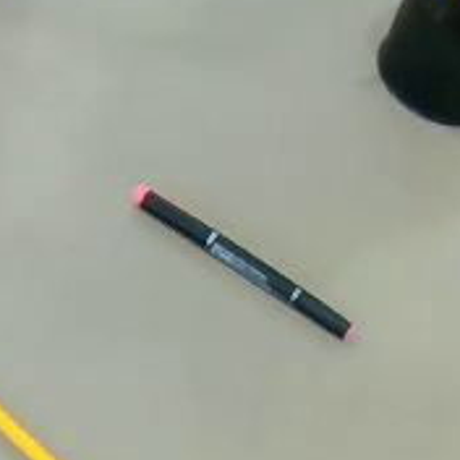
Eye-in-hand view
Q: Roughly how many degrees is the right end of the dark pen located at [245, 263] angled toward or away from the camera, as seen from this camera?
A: Toward the camera by 7 degrees
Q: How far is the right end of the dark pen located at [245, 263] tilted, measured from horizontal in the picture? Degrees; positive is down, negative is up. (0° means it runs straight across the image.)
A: 33
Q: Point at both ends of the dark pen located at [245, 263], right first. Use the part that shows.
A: [355, 337] and [134, 192]
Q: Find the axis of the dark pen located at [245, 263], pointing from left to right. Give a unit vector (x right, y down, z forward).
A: [0.83, 0.53, -0.15]
